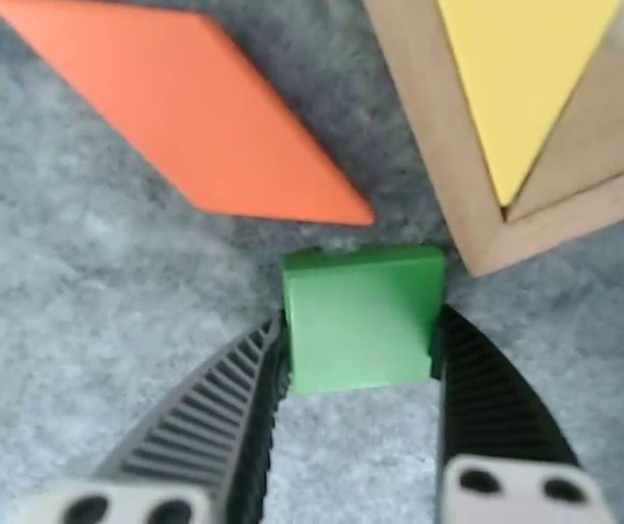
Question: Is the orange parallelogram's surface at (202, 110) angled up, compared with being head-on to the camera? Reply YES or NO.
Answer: NO

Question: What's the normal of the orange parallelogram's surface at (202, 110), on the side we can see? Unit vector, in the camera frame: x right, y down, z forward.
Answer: [0.00, 0.47, -0.88]

